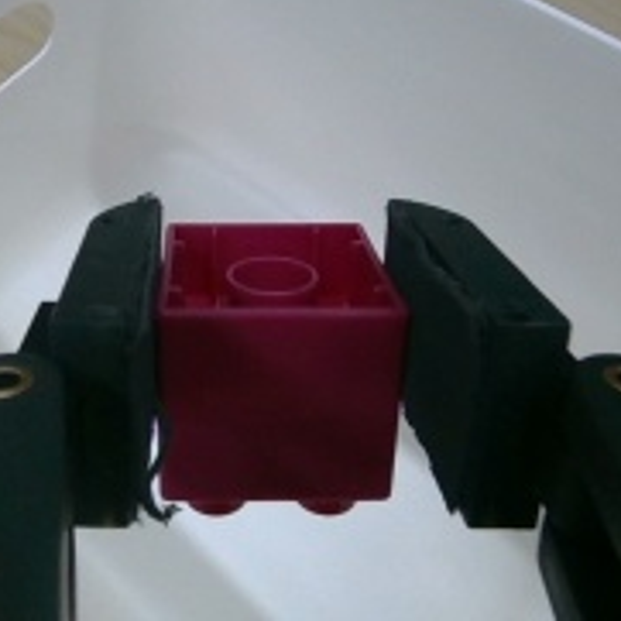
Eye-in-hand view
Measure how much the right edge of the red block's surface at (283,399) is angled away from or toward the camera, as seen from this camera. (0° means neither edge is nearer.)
8 degrees away from the camera
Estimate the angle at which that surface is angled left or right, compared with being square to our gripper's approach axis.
1 degree right
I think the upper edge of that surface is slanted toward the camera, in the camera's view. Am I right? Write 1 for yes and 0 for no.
1
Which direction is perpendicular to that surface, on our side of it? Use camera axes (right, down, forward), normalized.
x=0.16, y=0.38, z=-0.91
